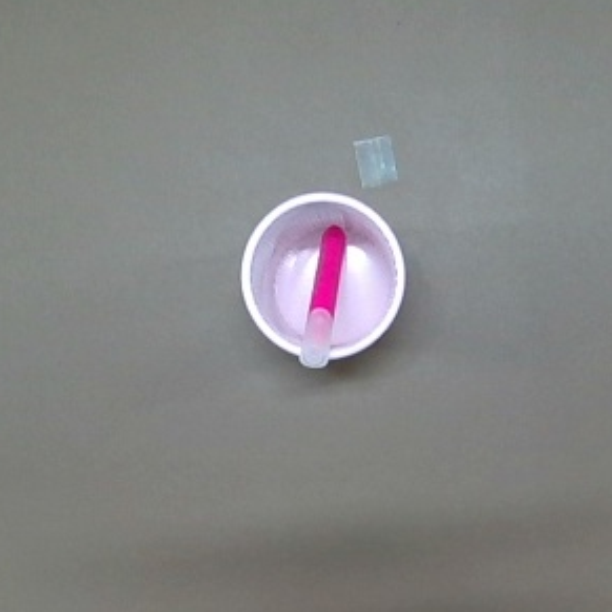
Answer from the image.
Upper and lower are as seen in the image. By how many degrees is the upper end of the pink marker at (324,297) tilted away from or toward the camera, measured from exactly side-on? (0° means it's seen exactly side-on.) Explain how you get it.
Ends: upper (336,225); lower (312,367)
Axis, lower to upper (right, down, forward): [0.14, -0.69, 0.71]
Result: 47 deg away
